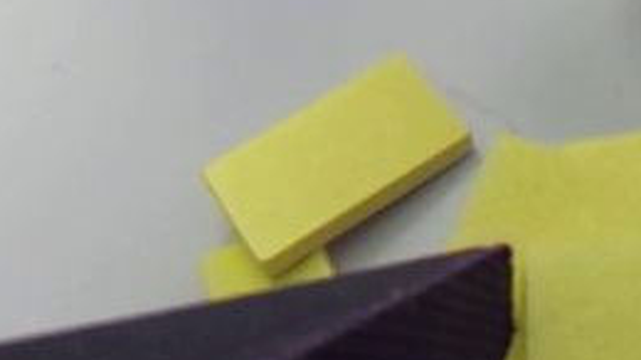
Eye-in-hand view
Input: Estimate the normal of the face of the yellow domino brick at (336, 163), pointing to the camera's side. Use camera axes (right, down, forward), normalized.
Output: (-0.21, -0.45, -0.87)
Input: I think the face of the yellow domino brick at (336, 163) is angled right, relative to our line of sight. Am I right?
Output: Nope
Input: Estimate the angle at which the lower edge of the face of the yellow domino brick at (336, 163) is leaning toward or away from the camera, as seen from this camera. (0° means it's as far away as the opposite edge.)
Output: Toward the camera by 28 deg
